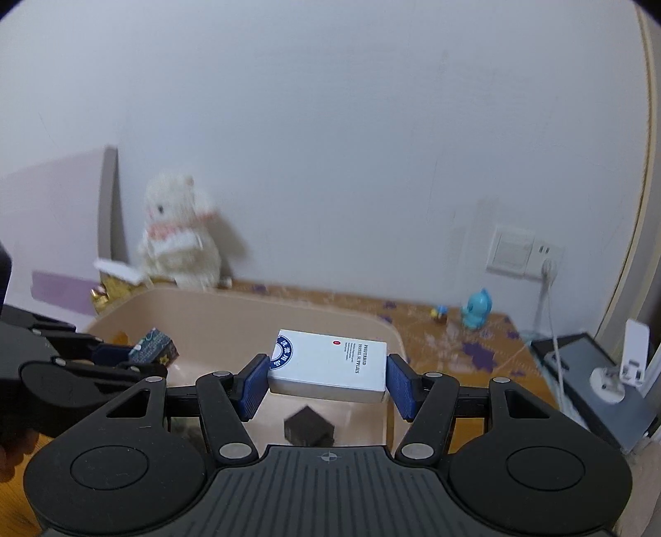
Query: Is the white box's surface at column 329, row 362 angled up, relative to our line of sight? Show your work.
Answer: Normal (right, down, forward): (0.04, -0.75, -0.66)
Result: Yes
